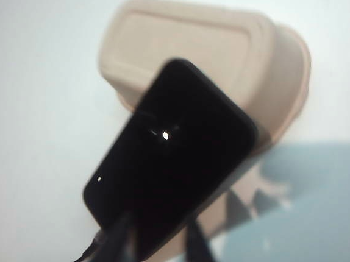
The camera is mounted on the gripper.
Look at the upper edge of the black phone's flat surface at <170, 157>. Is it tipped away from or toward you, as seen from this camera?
toward me

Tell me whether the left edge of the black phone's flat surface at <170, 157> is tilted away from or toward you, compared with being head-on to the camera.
away from me

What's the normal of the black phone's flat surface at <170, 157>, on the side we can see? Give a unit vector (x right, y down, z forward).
[-0.50, 0.22, -0.84]

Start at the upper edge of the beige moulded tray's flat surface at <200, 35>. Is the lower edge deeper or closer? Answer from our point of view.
closer

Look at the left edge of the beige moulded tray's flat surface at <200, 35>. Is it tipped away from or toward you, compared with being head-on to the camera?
away from me

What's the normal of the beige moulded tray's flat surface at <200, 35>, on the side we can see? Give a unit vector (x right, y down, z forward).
[-0.48, -0.16, -0.86]

